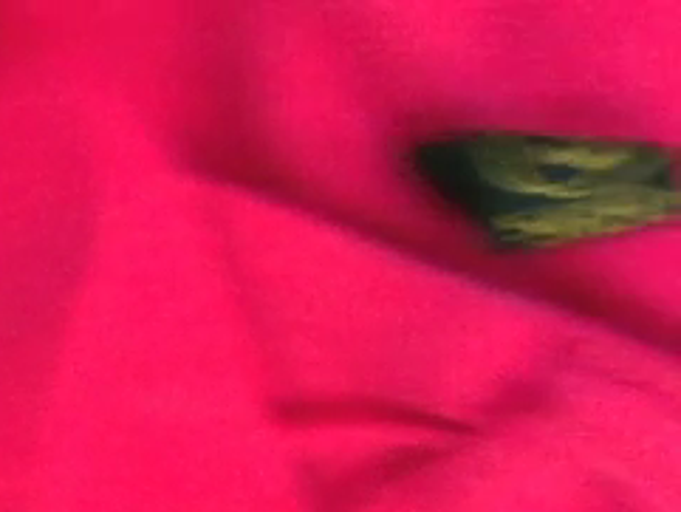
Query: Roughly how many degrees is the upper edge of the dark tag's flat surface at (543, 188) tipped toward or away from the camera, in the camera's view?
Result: 16° toward.
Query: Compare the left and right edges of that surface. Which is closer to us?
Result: Left.
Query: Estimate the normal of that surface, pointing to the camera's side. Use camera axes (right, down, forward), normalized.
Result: x=0.14, y=0.30, z=-0.94
